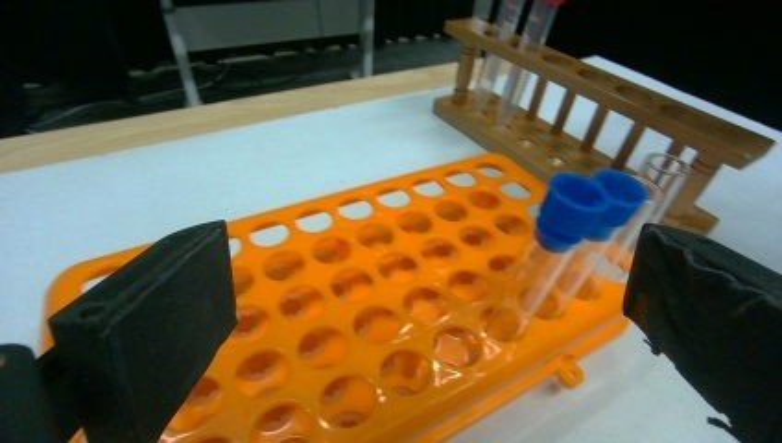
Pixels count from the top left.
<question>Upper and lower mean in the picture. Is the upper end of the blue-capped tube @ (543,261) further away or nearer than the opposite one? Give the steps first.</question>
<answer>Ends: upper (587,178); lower (499,341)
Axis, lower to upper (right, down, forward): (0.04, -0.67, -0.74)
Result: nearer</answer>
